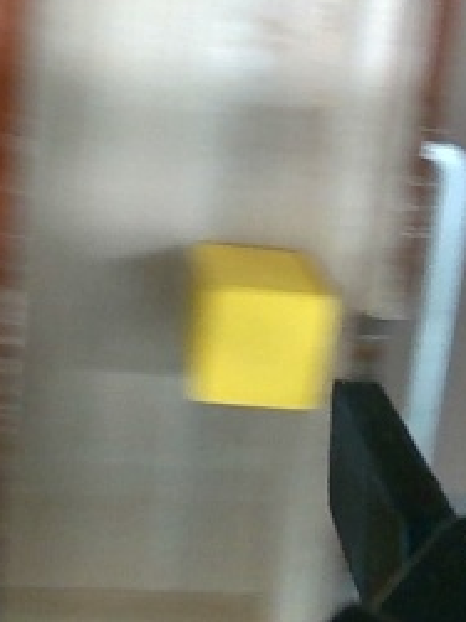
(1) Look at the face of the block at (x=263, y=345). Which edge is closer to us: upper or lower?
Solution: upper
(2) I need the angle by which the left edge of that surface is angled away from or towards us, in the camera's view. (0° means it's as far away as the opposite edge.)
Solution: towards by 11°
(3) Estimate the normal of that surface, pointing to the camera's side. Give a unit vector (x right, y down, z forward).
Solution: [0.14, 0.43, -0.89]
